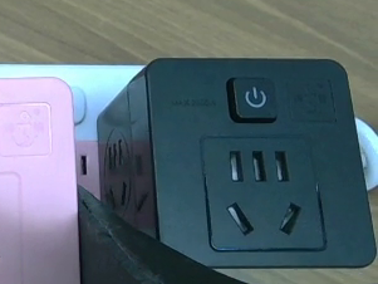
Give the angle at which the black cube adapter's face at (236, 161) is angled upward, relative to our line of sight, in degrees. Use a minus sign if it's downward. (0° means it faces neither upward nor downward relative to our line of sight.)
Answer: 9
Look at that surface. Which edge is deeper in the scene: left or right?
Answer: the right edge
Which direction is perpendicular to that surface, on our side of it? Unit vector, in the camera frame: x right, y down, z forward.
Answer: (0.41, -0.17, -0.90)
